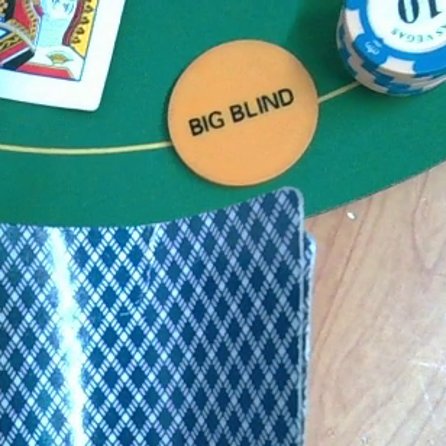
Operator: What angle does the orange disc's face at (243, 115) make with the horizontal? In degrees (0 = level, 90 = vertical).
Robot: 1°.
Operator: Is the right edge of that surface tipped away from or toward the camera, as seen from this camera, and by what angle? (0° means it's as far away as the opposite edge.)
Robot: Away from the camera by 5°.
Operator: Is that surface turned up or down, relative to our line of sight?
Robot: Up.
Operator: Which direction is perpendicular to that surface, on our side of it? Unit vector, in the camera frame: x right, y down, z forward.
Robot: (0.05, -0.21, -0.98)
